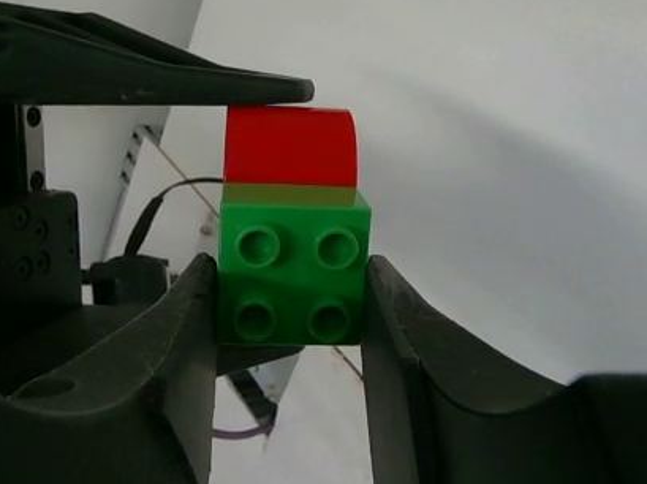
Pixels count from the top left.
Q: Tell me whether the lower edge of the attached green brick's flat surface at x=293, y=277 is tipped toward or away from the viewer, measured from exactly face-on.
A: Away
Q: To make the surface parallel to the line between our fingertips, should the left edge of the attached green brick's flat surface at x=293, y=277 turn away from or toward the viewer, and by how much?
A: Turn it 2 degrees away from the viewer
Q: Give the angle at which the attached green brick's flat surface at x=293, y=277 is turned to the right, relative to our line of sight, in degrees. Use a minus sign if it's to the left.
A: 1
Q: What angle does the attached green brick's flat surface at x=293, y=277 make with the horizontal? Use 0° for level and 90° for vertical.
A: 54 degrees
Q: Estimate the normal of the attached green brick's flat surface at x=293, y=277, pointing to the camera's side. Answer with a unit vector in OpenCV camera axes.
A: x=0.07, y=0.18, z=-0.98
